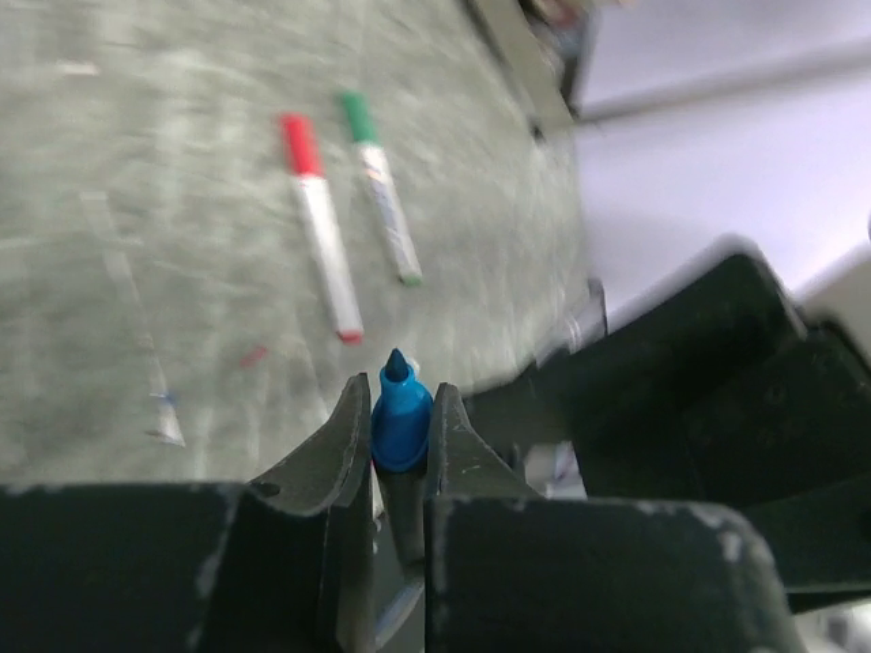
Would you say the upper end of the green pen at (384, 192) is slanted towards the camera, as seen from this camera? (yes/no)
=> Yes.
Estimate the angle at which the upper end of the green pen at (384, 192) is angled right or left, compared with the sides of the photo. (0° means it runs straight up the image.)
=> Left by 18 deg.
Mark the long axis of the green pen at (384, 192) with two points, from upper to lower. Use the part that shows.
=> (350, 90) and (415, 285)
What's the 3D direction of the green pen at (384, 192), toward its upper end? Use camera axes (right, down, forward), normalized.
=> (-0.27, -0.84, -0.46)
